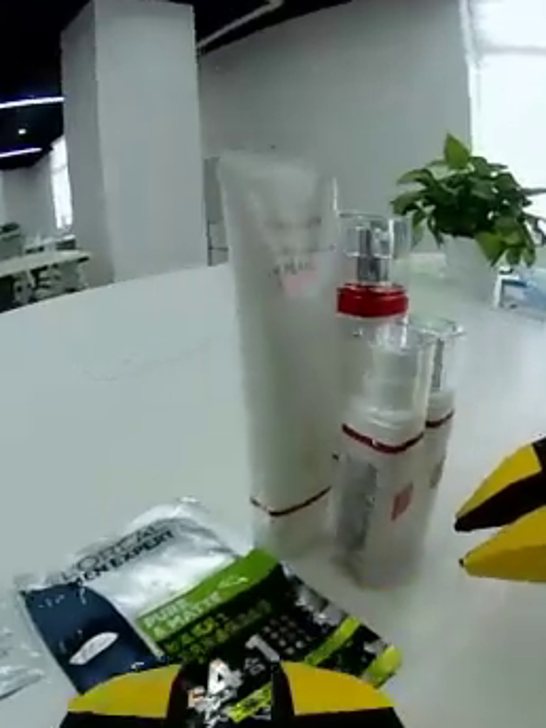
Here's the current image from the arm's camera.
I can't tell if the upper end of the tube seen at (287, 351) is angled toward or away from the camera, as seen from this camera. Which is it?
toward
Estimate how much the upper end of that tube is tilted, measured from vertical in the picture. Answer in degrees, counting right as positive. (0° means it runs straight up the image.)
-4
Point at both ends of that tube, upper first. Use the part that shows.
(270, 149) and (295, 555)
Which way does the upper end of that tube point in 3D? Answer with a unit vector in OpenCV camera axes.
(-0.06, -0.94, -0.33)
